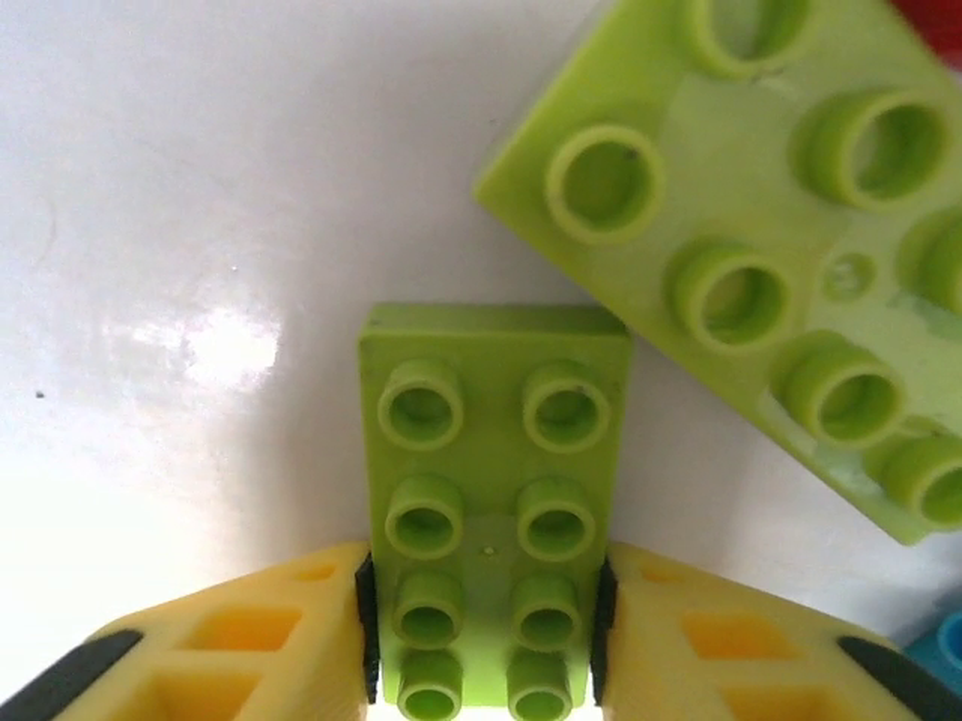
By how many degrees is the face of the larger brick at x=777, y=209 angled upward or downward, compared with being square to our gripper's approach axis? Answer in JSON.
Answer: {"direction": "up", "degrees": 2}
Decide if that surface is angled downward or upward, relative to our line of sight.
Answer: down
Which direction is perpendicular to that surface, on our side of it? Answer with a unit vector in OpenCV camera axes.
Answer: [0.00, 0.41, -0.91]
